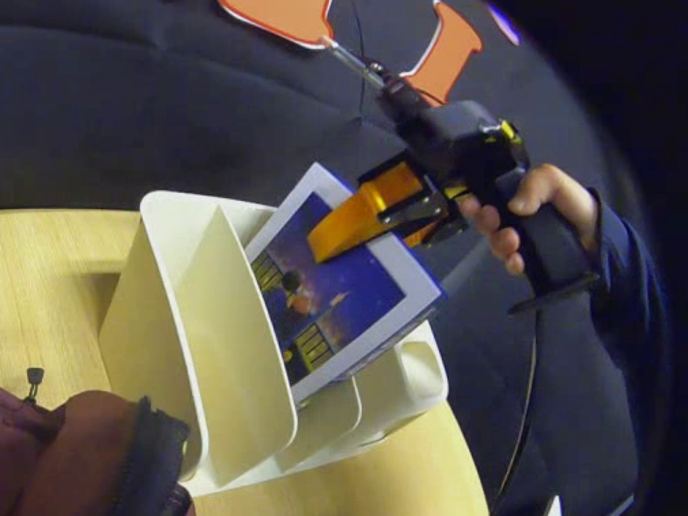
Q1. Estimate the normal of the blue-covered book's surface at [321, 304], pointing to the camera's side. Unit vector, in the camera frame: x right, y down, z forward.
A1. x=-0.58, y=-0.15, z=-0.80

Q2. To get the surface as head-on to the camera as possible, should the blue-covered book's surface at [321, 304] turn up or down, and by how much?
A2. turn it 6° down

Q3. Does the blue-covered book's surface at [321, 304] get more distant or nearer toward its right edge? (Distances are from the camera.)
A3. nearer

